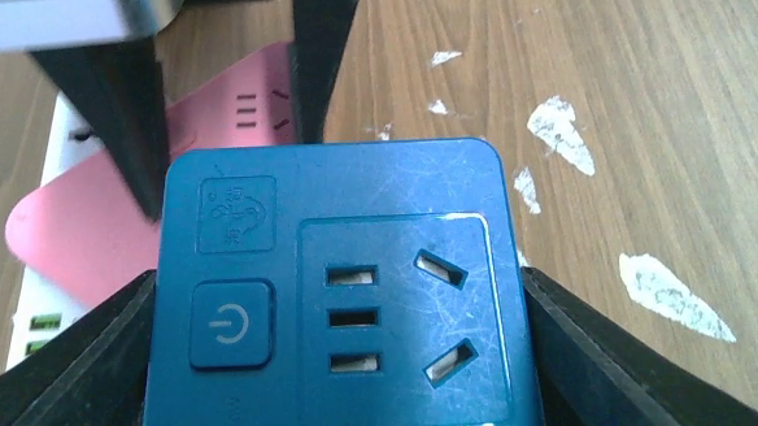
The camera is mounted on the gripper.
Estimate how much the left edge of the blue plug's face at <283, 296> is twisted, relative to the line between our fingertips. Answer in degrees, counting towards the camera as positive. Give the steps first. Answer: Normal (right, down, forward): [0.05, -0.23, -0.97]
Line between the fingertips: [1.00, -0.02, 0.06]
Result: 0
